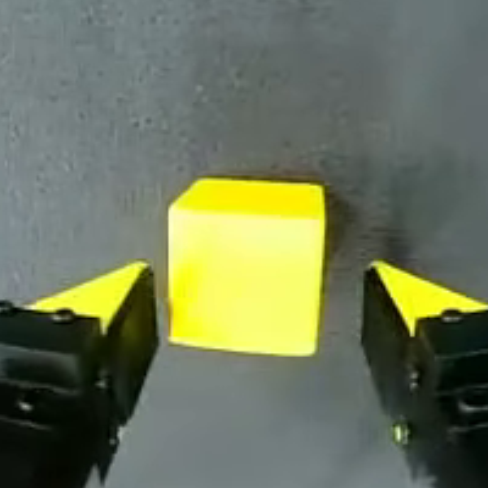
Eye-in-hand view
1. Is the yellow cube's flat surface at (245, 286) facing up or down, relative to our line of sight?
down
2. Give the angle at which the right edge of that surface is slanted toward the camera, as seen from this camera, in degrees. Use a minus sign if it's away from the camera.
7
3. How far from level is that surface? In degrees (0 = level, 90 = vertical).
2°
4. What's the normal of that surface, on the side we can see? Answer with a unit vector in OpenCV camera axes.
(-0.11, 0.29, -0.95)
